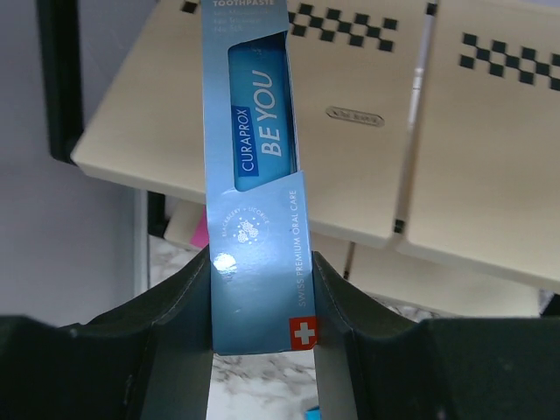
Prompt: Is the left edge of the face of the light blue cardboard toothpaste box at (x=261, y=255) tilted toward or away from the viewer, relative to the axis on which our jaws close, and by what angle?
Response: 1 degree toward

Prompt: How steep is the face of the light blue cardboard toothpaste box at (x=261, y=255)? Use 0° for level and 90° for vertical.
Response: 6 degrees

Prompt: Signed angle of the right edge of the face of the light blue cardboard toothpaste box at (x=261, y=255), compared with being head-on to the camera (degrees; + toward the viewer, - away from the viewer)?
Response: 3

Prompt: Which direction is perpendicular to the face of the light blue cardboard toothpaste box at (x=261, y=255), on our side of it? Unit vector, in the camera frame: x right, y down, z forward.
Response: [0.00, -0.27, -0.96]

